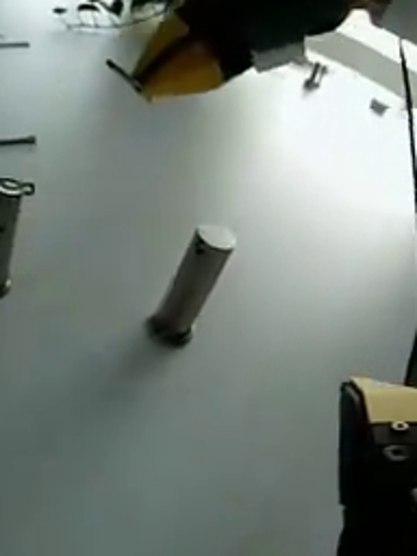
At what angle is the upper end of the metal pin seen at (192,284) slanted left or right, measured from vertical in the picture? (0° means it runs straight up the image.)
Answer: 28° right
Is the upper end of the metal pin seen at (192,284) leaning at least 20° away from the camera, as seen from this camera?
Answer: No
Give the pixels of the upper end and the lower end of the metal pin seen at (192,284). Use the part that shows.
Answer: (221,227) and (162,341)
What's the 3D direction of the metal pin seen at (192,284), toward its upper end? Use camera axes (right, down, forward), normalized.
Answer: (0.37, -0.70, -0.61)
